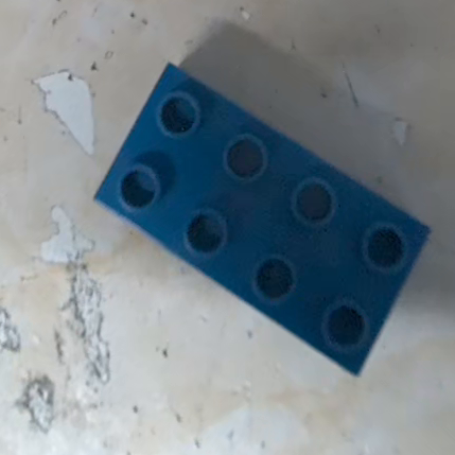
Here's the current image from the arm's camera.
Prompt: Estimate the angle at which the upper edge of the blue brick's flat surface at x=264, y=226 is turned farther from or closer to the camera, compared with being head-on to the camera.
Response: 8 degrees closer

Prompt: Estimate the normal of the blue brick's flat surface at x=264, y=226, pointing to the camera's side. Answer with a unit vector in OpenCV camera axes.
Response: [-0.04, 0.14, -0.99]

